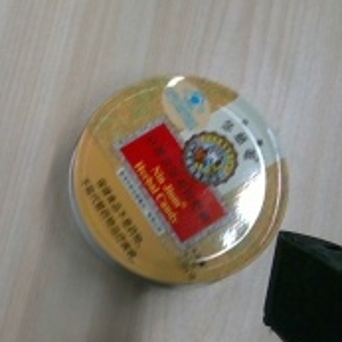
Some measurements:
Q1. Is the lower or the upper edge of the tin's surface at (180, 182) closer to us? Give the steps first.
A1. Normal (right, down, forward): (0.25, -0.29, -0.92)
Result: the lower edge

